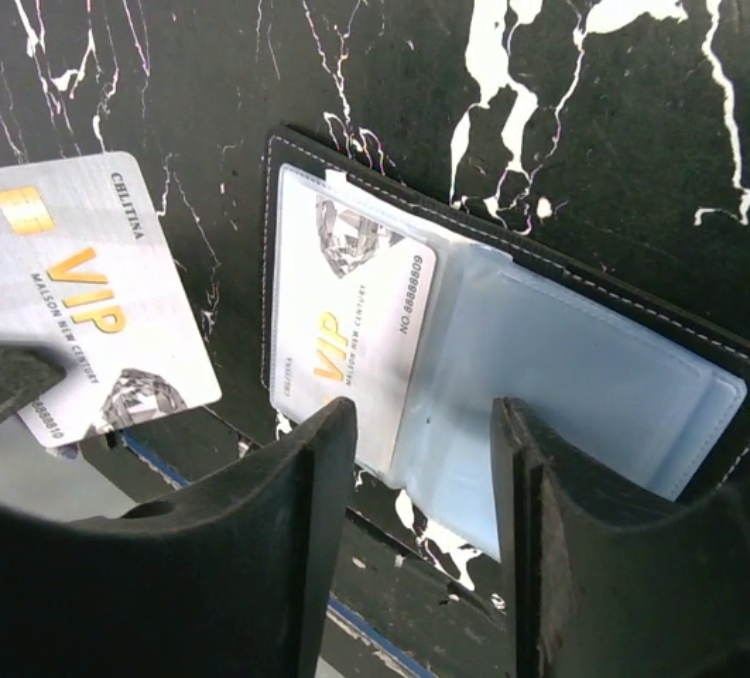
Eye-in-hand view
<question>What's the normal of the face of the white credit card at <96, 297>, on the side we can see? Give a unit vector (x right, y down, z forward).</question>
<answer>[0.33, 0.57, -0.76]</answer>
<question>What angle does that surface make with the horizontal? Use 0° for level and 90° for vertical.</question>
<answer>59 degrees</answer>
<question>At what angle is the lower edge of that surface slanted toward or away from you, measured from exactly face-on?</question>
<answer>away by 31 degrees</answer>
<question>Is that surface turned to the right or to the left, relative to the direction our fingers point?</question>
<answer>right</answer>
